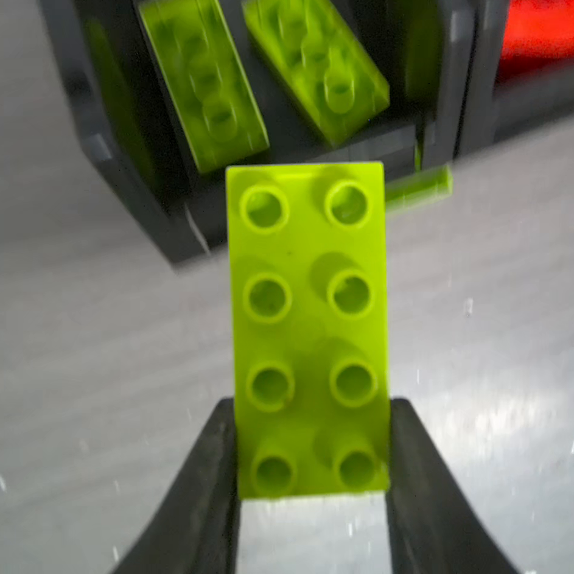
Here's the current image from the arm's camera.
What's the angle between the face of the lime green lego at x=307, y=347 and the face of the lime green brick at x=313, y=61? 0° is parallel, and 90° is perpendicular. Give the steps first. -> Normal (right, down, forward): x=0.00, y=0.20, z=-0.98
Other normal: x=-0.08, y=0.12, z=-0.99
Result: 7 deg
